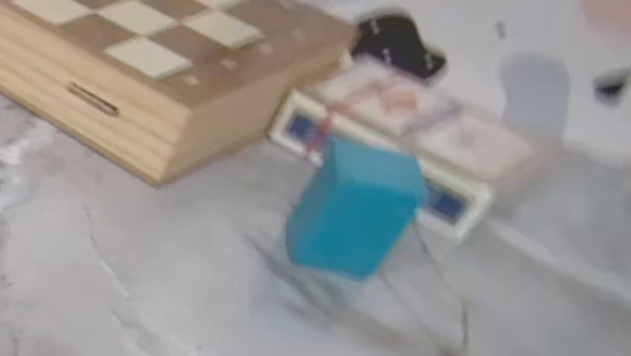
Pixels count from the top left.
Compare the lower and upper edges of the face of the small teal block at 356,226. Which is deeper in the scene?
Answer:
lower
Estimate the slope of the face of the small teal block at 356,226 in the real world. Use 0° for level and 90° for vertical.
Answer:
87 deg
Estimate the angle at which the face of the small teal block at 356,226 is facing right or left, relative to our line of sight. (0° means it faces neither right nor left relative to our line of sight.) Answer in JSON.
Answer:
{"direction": "right", "degrees": 6}
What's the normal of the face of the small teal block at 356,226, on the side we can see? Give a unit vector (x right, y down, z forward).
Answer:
[0.08, 0.37, -0.92]
